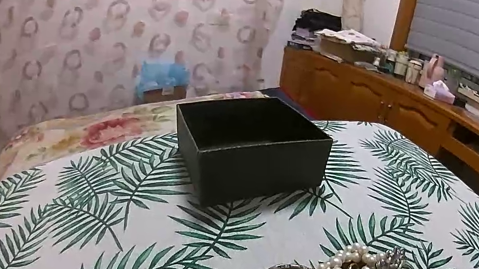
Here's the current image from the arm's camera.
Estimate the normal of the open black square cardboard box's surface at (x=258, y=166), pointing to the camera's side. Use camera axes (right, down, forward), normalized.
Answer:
x=0.32, y=0.43, z=-0.84
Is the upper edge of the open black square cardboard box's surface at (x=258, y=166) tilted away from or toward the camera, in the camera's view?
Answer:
Toward.
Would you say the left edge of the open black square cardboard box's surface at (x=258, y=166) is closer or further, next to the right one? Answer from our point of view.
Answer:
Closer.
